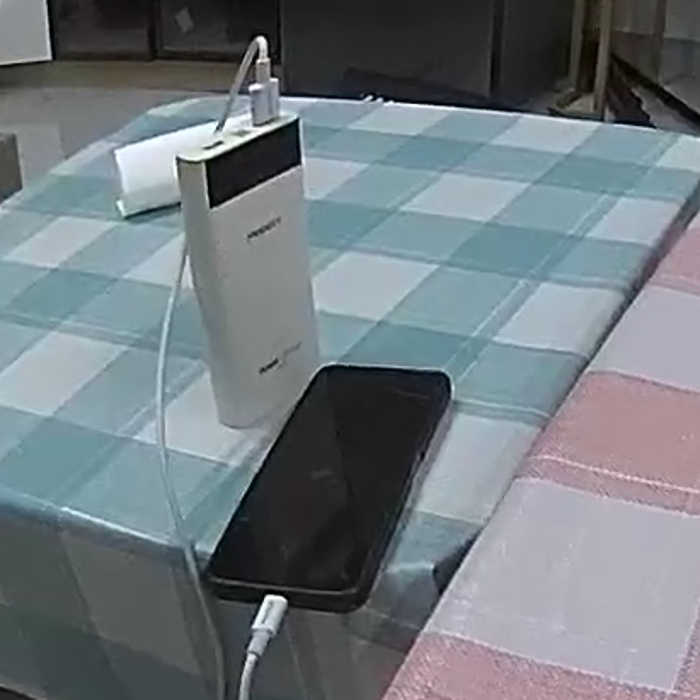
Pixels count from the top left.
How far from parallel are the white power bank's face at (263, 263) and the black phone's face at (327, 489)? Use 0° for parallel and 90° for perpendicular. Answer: 87 degrees
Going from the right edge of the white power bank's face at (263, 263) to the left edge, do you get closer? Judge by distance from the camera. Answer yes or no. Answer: yes
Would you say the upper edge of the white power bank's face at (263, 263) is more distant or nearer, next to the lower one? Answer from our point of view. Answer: nearer
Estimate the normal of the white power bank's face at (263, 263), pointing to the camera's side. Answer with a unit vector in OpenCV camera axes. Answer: x=0.74, y=0.24, z=-0.63
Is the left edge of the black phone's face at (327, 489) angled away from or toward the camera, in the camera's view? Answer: away from the camera
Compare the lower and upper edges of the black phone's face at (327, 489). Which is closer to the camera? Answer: the lower edge
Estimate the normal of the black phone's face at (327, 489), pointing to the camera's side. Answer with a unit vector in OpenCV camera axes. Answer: x=-0.10, y=-0.85, z=-0.51
